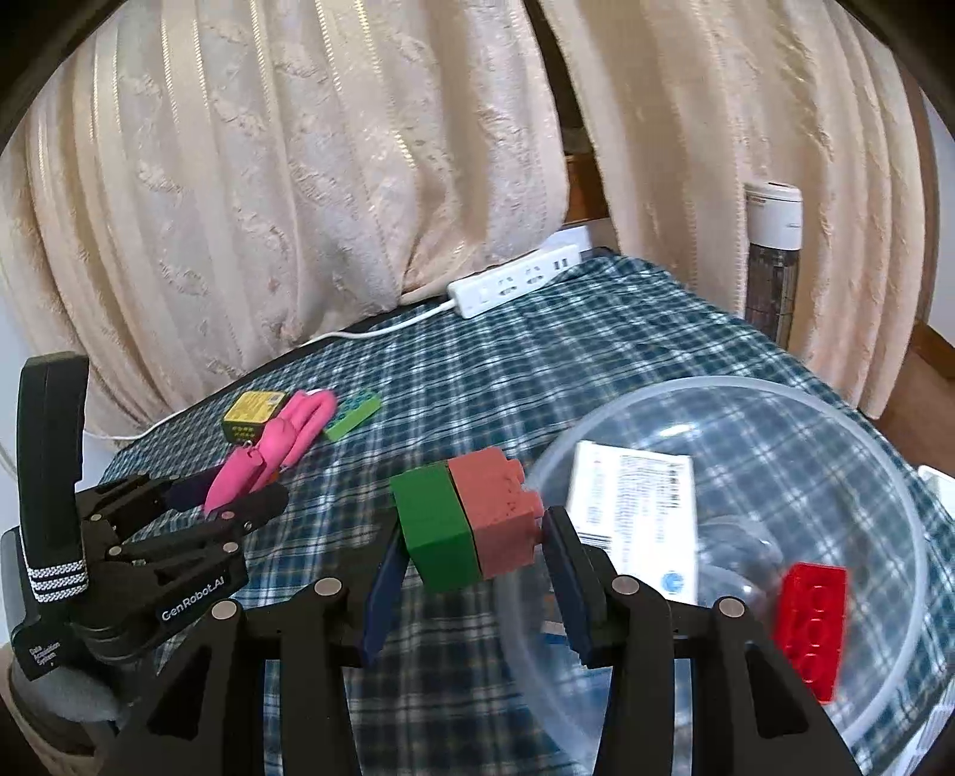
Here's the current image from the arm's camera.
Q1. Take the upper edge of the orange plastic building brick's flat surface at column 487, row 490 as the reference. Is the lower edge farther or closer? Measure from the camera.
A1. closer

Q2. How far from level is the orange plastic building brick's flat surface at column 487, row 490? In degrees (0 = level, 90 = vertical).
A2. 12 deg

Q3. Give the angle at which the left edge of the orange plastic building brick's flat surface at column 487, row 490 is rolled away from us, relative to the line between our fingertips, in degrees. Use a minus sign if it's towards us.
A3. 5

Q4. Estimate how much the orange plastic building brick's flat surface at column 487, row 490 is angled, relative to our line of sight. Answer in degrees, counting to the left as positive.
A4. 5

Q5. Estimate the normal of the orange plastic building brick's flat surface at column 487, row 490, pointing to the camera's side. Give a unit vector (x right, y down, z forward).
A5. (-0.09, -0.76, -0.64)

